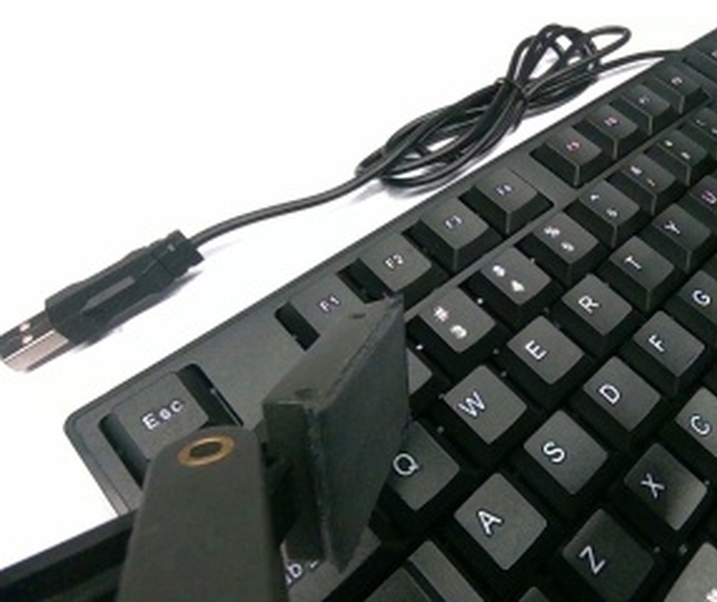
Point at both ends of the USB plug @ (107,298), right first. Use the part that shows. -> (192,245) and (4,360)
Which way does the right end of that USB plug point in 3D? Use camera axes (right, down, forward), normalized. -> [0.78, -0.61, 0.15]
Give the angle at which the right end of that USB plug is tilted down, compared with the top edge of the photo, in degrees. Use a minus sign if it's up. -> -31
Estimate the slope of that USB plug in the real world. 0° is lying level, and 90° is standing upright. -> 7°
